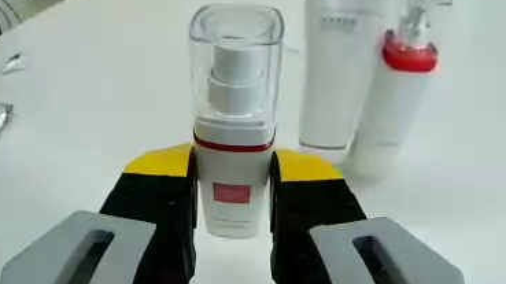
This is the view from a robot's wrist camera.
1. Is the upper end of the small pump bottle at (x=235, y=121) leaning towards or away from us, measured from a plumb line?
away from us
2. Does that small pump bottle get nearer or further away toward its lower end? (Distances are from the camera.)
further away
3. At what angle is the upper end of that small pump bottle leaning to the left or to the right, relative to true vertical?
3° to the right
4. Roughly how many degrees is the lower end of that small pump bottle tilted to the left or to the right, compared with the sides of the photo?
2° to the left
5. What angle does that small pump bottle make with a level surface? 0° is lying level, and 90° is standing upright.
78°
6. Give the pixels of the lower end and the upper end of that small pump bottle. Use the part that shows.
(x=230, y=236) and (x=239, y=4)
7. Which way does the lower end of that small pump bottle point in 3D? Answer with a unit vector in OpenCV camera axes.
[-0.06, 0.78, 0.62]
